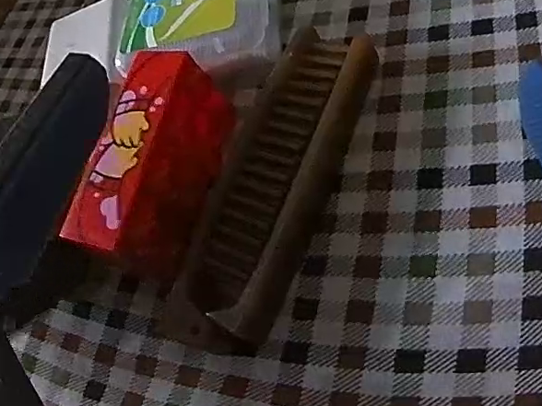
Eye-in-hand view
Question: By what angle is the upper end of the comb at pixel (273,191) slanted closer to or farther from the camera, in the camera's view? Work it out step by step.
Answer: Ends: upper (345,28); lower (198,349)
Axis, lower to upper (right, down, forward): (0.39, -0.89, 0.22)
Result: 15 degrees farther from the camera.

